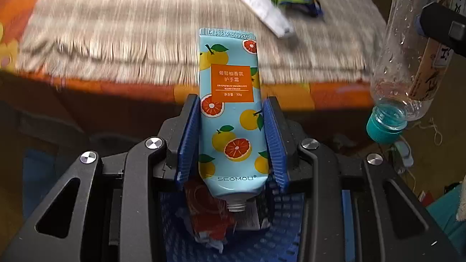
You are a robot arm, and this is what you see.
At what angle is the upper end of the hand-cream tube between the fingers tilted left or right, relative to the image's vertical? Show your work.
Ends: upper (x=228, y=26); lower (x=237, y=211)
Result: left by 3 degrees
